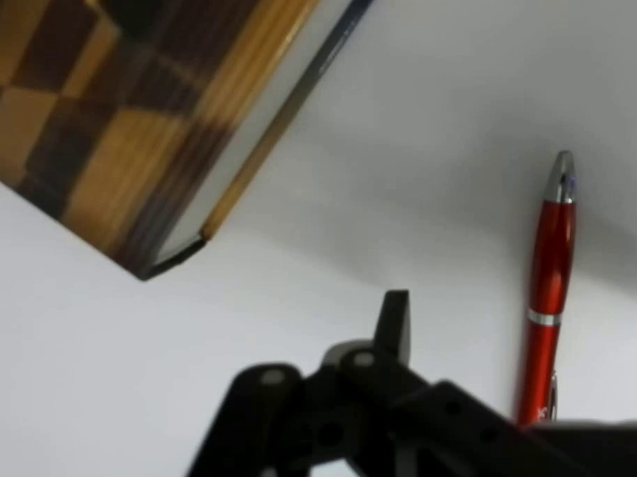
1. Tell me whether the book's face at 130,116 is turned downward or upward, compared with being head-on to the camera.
down
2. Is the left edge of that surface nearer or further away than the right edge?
further away
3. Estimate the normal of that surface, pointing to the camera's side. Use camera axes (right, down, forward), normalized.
(-0.30, 0.31, -0.90)
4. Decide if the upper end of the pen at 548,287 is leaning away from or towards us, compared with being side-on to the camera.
towards
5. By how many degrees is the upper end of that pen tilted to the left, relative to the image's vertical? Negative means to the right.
-7
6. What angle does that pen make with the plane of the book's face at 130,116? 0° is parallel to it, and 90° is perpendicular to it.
2°
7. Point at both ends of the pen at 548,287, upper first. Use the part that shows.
565,151 and 531,427
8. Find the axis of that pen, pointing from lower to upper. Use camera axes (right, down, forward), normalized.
(-0.02, -0.96, -0.29)
